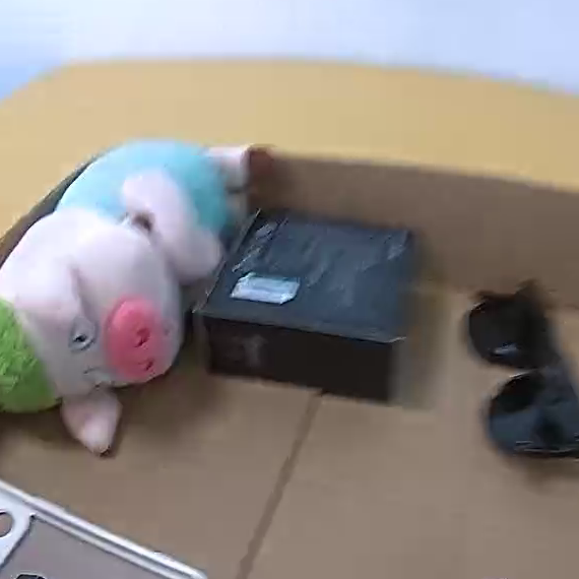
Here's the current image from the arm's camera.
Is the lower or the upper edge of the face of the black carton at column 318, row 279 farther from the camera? upper
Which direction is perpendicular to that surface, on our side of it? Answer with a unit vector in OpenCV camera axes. [-0.03, -0.79, -0.62]
